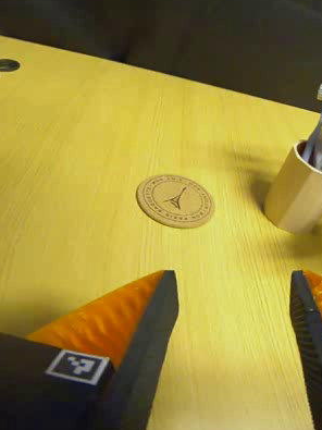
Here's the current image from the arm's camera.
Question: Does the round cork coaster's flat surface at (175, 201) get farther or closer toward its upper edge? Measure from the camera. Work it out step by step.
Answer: Normal (right, down, forward): x=0.20, y=-0.63, z=-0.75
Result: Farther

